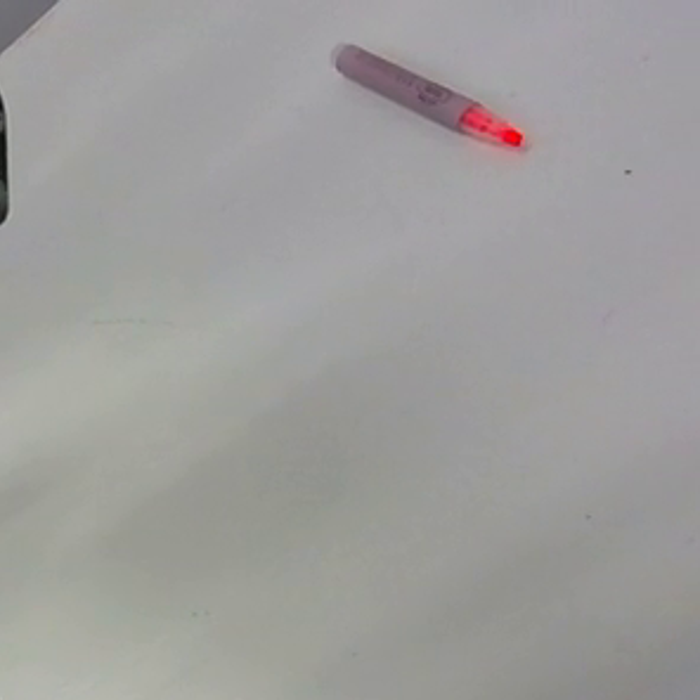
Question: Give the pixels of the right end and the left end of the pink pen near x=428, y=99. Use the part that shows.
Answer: x=525, y=145 and x=335, y=54

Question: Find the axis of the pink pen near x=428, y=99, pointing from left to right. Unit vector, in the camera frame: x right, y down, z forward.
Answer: [0.62, 0.53, -0.58]

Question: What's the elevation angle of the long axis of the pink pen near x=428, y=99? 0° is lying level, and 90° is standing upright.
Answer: 0 degrees

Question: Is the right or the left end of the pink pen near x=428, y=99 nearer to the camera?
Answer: Right

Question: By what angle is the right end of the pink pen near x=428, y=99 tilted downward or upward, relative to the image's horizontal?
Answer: 26 degrees down

